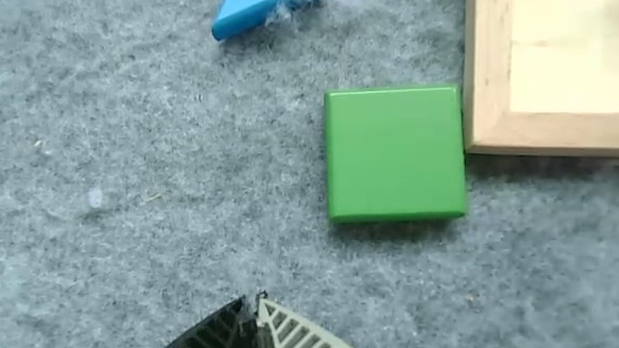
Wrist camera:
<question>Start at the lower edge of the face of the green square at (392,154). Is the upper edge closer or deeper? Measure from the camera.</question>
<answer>deeper</answer>
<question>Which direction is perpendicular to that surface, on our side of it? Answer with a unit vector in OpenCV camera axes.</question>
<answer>x=0.00, y=-0.20, z=-0.98</answer>
